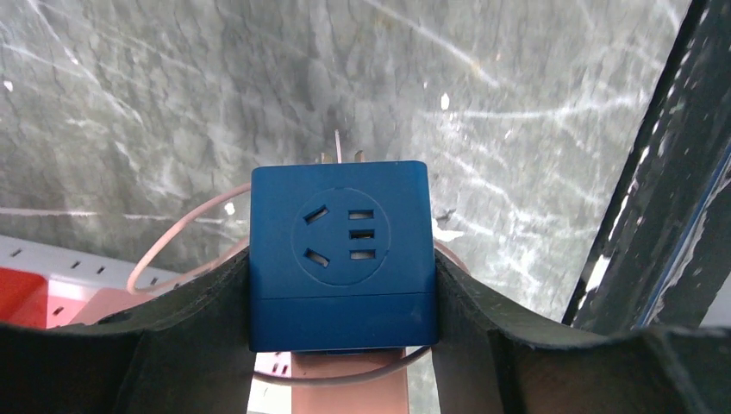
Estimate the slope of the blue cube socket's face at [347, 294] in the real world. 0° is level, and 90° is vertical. 37 deg.
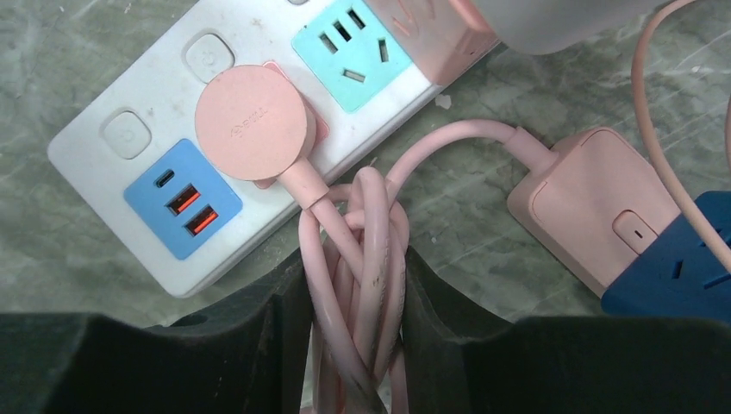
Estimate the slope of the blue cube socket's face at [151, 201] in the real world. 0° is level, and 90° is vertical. 1 deg.
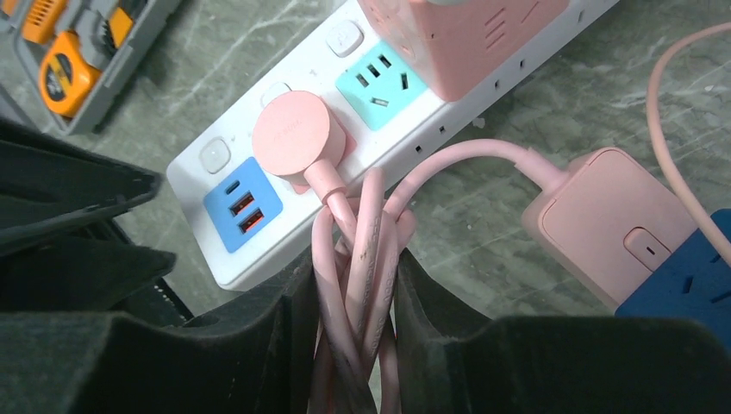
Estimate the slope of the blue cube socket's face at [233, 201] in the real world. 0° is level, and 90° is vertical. 14 deg.
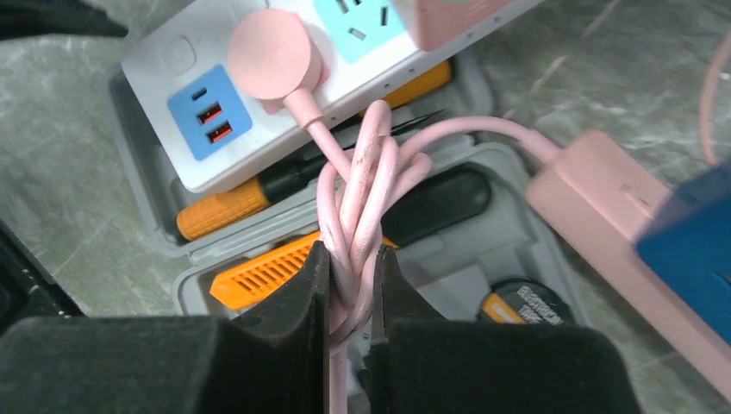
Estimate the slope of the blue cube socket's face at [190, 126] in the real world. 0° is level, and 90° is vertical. 6 deg.
